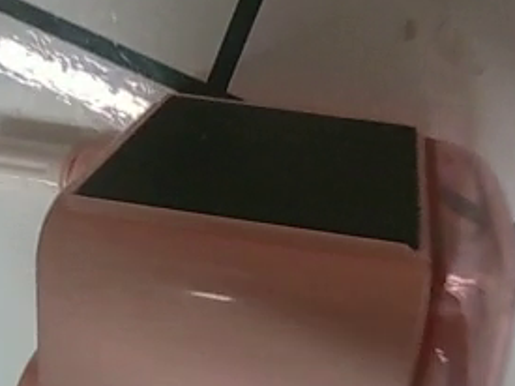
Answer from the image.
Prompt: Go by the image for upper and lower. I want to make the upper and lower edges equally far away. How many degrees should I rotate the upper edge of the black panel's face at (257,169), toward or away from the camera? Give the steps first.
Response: Normal (right, down, forward): [0.05, -0.90, -0.43]
Result: Turn it 67 degrees toward the camera

